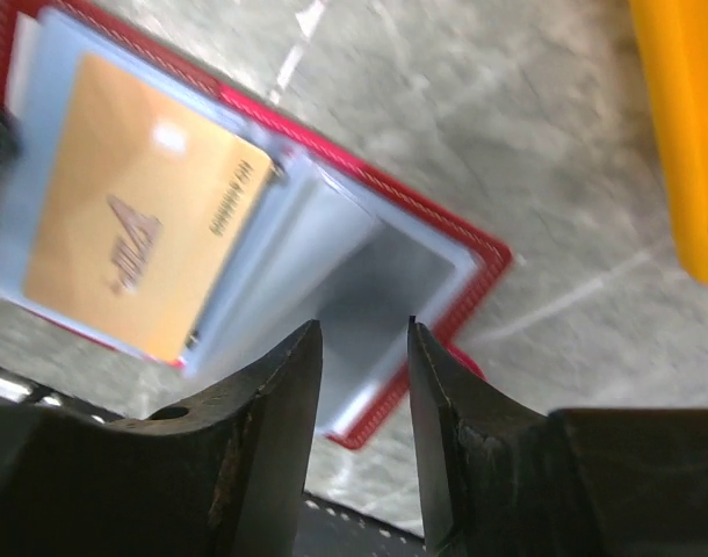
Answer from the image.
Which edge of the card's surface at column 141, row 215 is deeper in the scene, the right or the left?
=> Left.
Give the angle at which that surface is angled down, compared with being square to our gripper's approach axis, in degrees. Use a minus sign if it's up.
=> -22
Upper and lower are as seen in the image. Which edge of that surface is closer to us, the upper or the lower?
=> Upper.
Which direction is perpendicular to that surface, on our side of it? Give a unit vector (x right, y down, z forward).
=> x=-0.07, y=0.48, z=-0.87
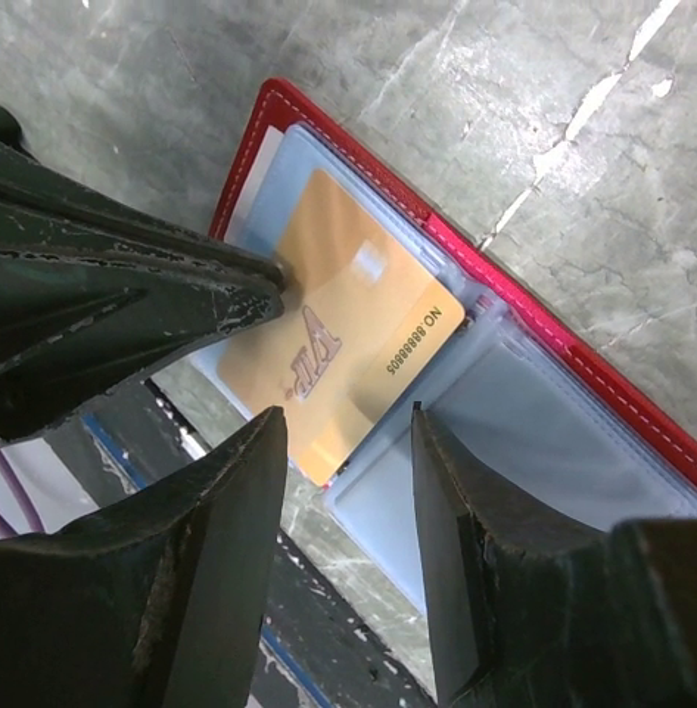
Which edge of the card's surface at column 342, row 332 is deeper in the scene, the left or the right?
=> Left.
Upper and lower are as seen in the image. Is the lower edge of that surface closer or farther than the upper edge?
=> Farther.
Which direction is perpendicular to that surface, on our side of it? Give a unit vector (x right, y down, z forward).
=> x=-0.59, y=0.30, z=-0.75
